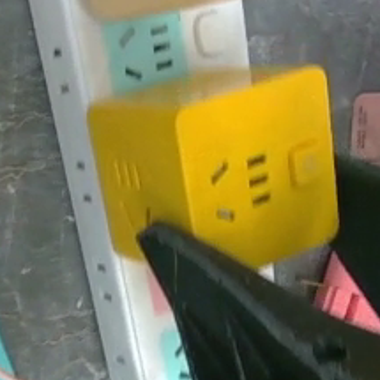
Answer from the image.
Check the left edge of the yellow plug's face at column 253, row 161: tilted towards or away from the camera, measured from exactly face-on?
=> Towards the camera.
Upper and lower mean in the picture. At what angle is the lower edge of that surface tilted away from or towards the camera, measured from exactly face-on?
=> Away from the camera by 5 deg.
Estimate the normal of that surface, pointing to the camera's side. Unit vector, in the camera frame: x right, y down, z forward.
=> x=0.54, y=0.10, z=-0.83
